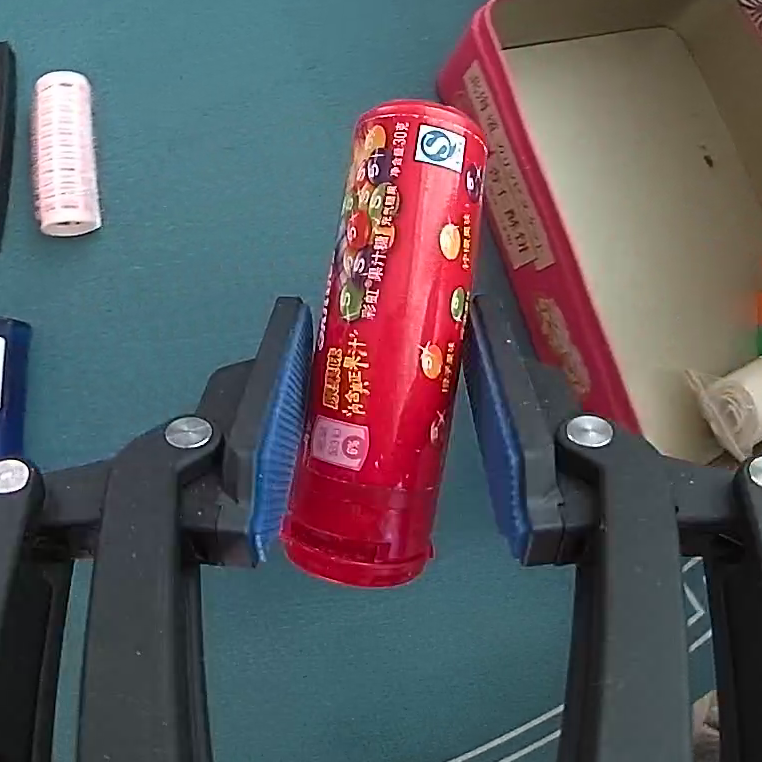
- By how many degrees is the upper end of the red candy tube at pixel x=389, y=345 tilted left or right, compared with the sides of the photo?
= 8 deg right.
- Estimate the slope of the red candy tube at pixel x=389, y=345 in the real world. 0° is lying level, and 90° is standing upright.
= 8 deg.
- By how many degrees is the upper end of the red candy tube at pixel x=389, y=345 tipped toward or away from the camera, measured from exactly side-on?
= 2 deg toward.
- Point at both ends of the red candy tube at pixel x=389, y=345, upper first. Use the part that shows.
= x=420, y=101 and x=354, y=585
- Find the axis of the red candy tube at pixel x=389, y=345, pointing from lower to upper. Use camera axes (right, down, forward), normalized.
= x=0.13, y=-0.99, z=-0.09
